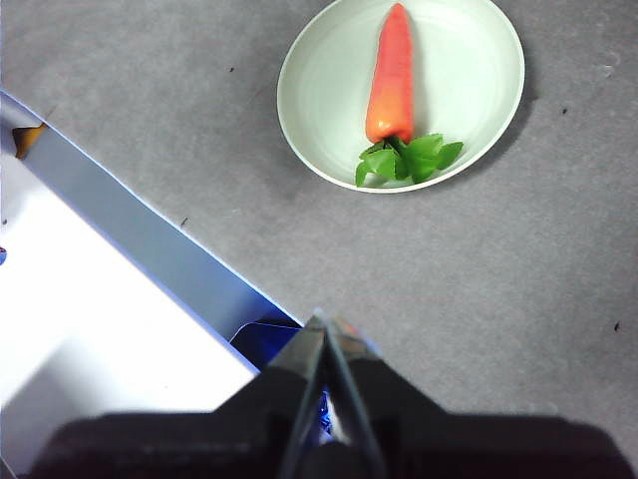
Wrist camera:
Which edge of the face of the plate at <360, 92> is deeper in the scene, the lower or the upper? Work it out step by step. Normal (right, down, forward): (-0.28, -0.27, -0.92)
Result: the upper edge
